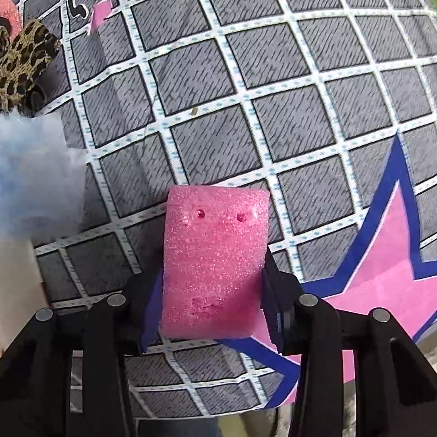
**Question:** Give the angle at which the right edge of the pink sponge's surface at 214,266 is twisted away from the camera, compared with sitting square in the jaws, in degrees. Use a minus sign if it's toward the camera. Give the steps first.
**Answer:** Normal (right, down, forward): (0.04, 0.10, -0.99)
Line between the fingertips: (1.00, 0.00, 0.03)
Result: 1

